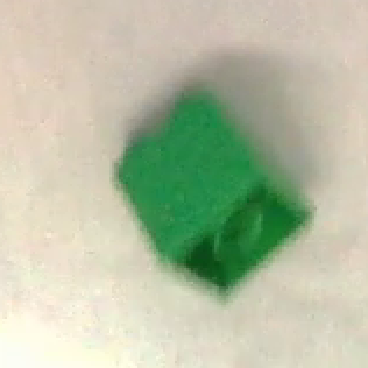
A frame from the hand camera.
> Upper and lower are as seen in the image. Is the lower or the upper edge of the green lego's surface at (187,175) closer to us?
Lower
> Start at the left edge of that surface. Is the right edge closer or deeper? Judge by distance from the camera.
Closer
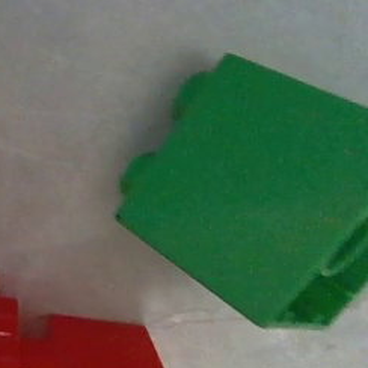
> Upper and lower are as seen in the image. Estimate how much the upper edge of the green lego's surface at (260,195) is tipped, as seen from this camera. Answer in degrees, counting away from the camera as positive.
10
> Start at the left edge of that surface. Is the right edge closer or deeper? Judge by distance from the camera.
Closer
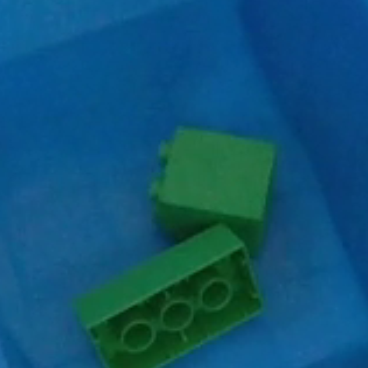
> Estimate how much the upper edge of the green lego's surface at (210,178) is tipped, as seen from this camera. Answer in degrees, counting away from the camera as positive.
30
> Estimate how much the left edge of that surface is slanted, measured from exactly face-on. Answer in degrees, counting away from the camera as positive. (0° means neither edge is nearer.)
2
